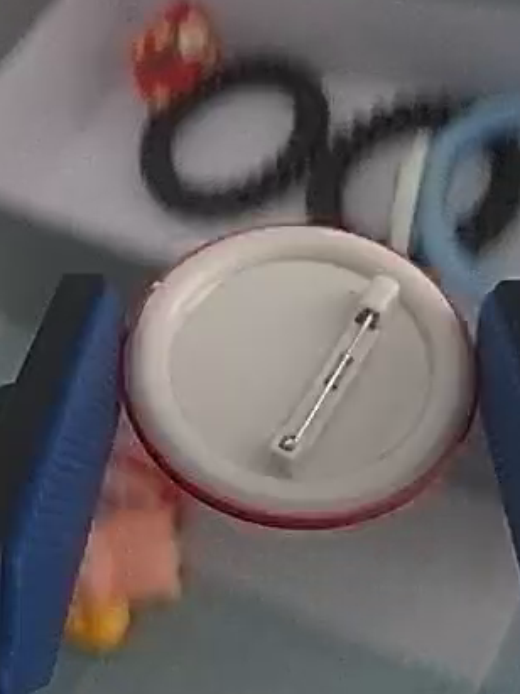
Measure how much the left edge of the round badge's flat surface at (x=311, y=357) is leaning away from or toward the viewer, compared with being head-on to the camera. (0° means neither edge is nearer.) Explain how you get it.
Normal (right, down, forward): [-0.03, -0.48, -0.88]
Result: 0°
